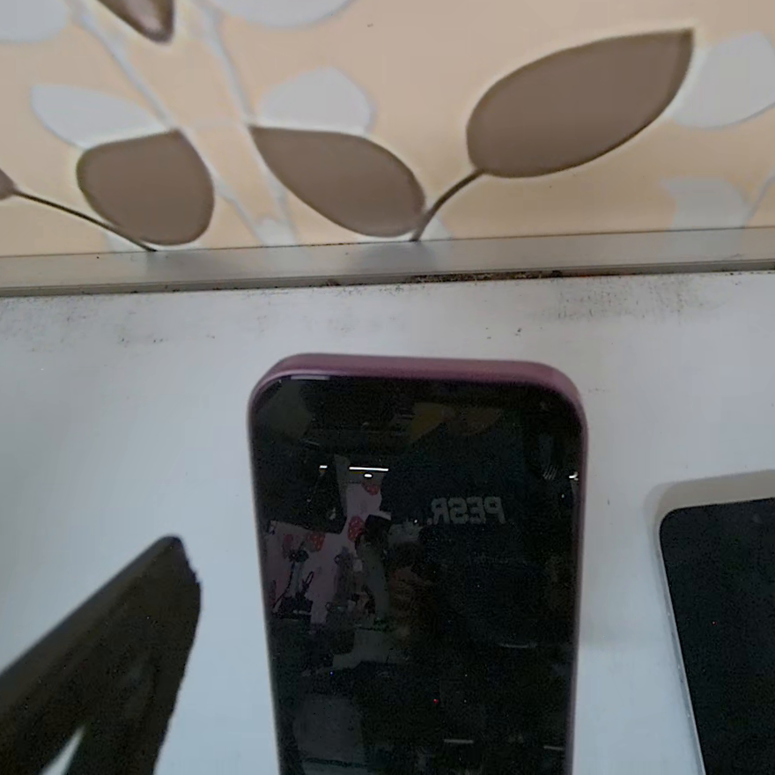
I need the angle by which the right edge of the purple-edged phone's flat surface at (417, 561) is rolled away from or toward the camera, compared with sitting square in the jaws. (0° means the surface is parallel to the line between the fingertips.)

4 degrees toward the camera

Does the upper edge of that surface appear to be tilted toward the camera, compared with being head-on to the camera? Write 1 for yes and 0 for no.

1

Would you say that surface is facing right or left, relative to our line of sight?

left

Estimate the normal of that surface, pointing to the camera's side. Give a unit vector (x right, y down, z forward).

x=-0.21, y=0.46, z=-0.86

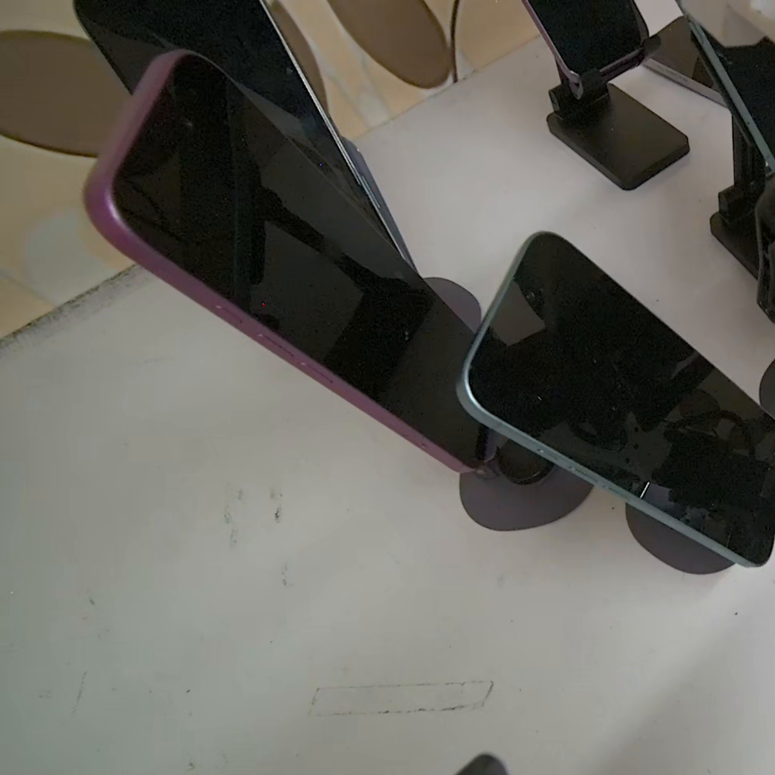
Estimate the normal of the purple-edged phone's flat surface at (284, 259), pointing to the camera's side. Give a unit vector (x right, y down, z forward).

x=0.76, y=-0.25, z=-0.60

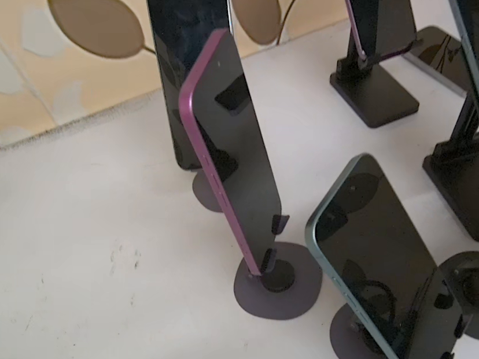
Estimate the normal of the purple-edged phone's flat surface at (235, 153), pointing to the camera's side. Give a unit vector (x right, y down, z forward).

x=0.91, y=-0.02, z=-0.41

